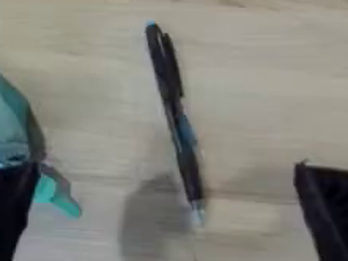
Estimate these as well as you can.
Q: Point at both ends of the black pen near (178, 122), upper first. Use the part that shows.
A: (154, 21) and (202, 224)
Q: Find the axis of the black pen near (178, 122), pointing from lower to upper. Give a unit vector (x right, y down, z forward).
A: x=-0.22, y=-0.97, z=0.13
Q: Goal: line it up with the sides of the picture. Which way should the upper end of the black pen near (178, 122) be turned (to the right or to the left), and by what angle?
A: Turn it 13 degrees right
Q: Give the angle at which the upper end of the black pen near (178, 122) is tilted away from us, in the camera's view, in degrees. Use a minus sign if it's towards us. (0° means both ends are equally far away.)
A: 8
